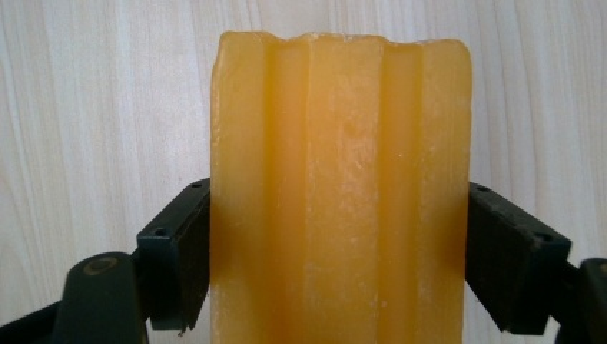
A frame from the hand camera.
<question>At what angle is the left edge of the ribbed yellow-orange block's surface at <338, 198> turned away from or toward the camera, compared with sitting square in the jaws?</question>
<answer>away by 1°</answer>
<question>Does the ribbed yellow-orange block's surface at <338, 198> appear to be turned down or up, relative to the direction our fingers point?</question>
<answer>up</answer>
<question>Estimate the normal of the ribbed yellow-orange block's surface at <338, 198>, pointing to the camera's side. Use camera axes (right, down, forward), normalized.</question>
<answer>[-0.01, 0.02, -1.00]</answer>
